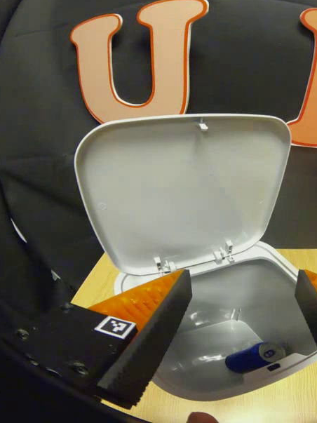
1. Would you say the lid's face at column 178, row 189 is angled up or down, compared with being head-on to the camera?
Down.
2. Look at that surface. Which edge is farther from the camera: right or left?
Right.
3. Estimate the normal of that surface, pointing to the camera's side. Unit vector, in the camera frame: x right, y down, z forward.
(0.23, 0.62, -0.75)
